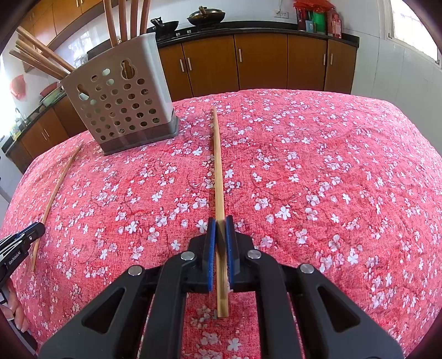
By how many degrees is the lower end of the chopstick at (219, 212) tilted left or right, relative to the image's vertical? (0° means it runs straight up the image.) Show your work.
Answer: Ends: lower (224, 317); upper (215, 106)
Result: right by 2°
